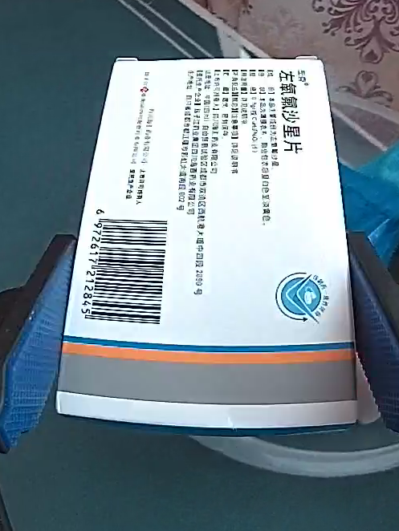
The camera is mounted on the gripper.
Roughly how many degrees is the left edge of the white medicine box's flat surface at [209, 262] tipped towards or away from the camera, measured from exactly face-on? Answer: 2 deg away
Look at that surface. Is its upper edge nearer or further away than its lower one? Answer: further away
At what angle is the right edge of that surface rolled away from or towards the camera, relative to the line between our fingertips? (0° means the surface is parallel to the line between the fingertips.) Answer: 3 deg towards
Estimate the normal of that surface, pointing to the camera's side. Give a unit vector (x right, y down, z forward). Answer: [-0.06, -0.32, -0.95]
